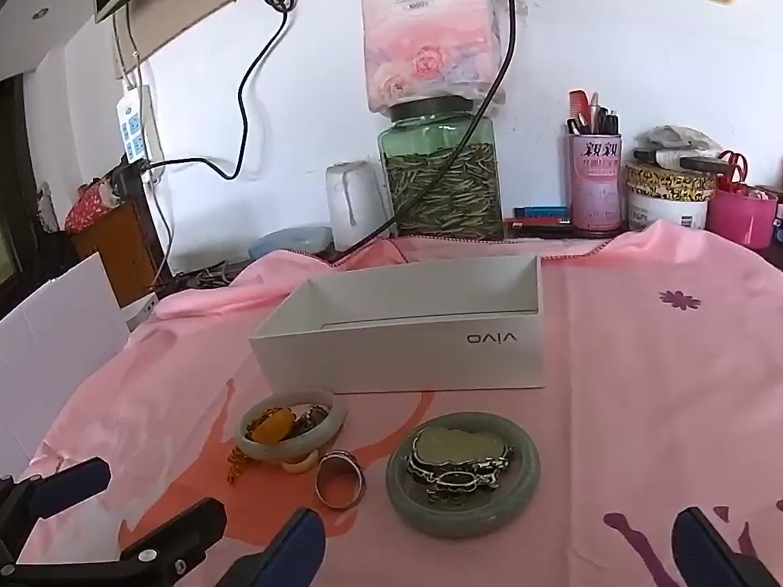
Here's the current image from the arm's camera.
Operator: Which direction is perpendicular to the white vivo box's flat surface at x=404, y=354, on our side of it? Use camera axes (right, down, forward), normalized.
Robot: (-0.27, 0.43, -0.86)
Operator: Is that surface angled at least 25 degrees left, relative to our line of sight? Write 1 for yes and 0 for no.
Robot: 0
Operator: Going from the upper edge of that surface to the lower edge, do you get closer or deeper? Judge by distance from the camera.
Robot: deeper
